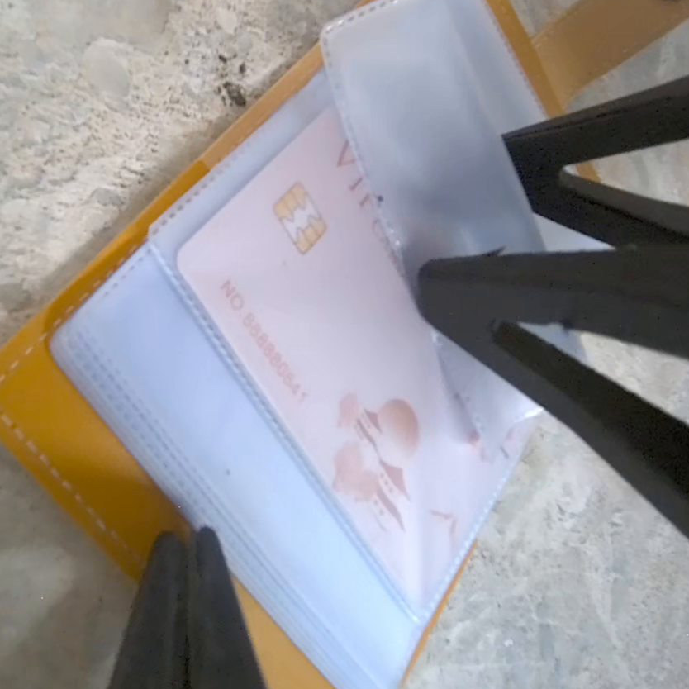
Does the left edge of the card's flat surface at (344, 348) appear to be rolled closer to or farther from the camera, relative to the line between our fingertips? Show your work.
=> Normal (right, down, forward): x=0.67, y=0.00, z=-0.74
Line between the fingertips: x=0.96, y=-0.03, z=0.29
Result: Closer to the camera.
